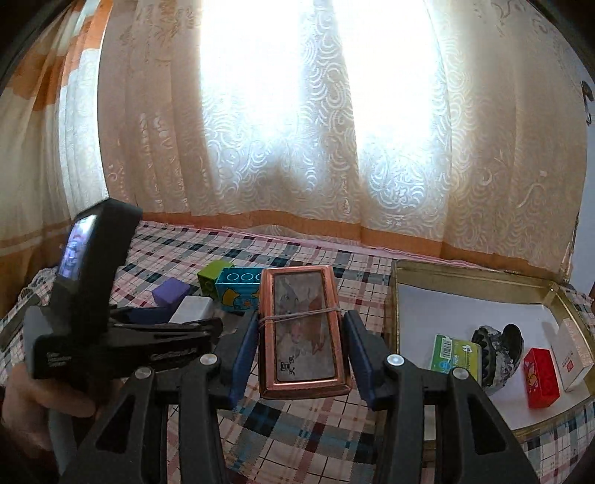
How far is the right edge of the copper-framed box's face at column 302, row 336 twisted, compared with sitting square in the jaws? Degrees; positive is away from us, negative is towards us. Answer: -2
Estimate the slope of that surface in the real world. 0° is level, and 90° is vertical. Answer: 19 degrees
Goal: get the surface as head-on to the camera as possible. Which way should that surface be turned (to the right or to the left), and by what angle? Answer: Turn it 1 degree to the right
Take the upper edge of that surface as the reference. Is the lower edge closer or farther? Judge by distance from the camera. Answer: Closer
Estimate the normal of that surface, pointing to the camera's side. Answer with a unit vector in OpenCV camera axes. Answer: (-0.04, -0.69, -0.72)
